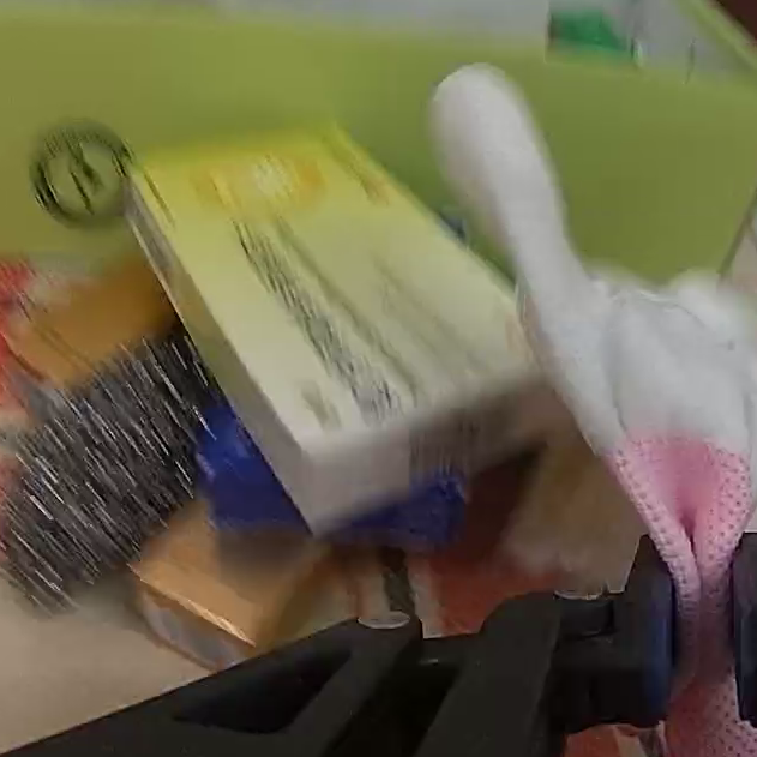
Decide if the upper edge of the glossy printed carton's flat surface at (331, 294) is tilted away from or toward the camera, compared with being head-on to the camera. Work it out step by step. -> Normal (right, down, forward): (0.08, -0.75, -0.65)
Result: Away from the camera
